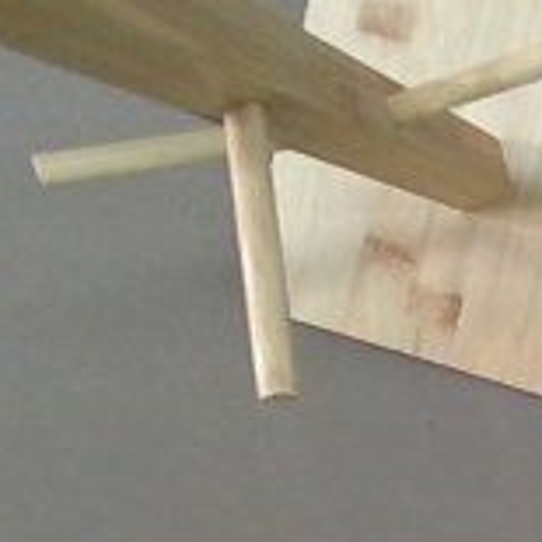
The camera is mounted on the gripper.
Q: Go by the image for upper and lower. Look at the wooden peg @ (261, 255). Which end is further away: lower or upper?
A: Upper.
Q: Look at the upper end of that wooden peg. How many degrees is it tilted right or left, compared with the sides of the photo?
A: Left by 7 degrees.
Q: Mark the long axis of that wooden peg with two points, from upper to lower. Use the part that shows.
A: (243, 106) and (278, 397)
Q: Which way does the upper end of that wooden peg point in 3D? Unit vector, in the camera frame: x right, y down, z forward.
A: (-0.06, -0.89, 0.46)
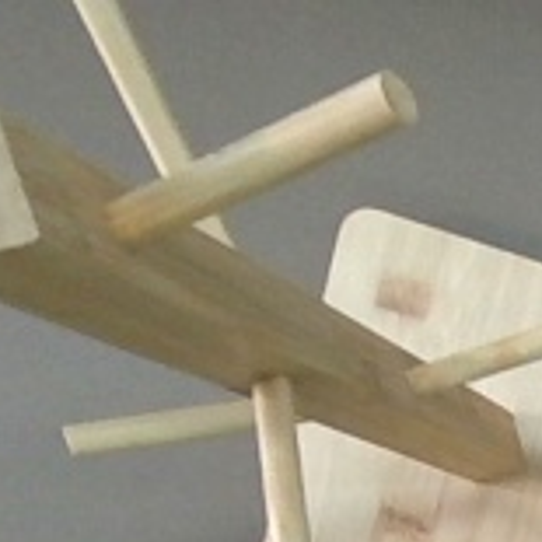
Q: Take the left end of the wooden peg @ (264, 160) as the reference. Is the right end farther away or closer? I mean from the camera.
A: Closer.
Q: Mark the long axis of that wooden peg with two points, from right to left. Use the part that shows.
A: (410, 91) and (114, 231)
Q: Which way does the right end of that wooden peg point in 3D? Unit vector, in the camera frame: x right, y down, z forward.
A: (0.66, -0.33, -0.67)
